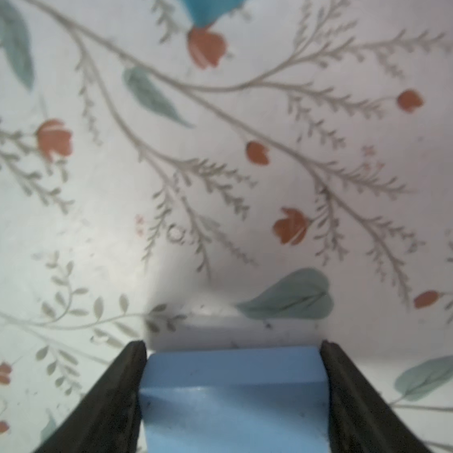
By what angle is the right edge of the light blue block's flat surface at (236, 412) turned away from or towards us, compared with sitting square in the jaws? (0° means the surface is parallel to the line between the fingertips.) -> 1° towards
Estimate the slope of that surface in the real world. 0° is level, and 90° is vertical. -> 5°
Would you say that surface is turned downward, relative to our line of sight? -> Yes
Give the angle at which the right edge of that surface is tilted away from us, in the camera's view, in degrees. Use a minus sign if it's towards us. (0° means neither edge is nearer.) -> 0
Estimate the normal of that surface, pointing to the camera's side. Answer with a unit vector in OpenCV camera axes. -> [-0.04, 0.27, -0.96]
